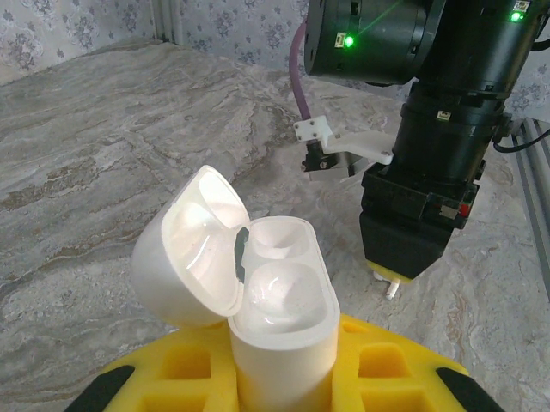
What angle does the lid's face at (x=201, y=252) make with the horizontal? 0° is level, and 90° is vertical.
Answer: 42 degrees
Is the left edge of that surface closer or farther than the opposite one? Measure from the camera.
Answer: Closer
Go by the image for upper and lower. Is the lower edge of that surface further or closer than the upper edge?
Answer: Closer
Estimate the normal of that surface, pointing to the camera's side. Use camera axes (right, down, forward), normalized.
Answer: (0.73, -0.56, -0.38)
